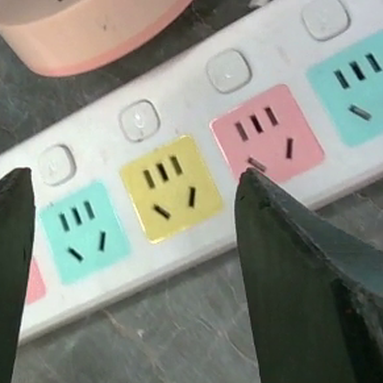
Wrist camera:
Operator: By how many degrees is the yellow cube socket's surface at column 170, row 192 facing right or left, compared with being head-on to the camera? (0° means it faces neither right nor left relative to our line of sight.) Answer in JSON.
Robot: {"direction": "left", "degrees": 17}
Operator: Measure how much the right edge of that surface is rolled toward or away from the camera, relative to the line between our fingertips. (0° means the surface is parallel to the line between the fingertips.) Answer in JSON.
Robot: {"direction": "toward", "degrees": 20}
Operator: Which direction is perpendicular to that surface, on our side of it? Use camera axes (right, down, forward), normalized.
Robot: x=-0.26, y=-0.06, z=-0.96
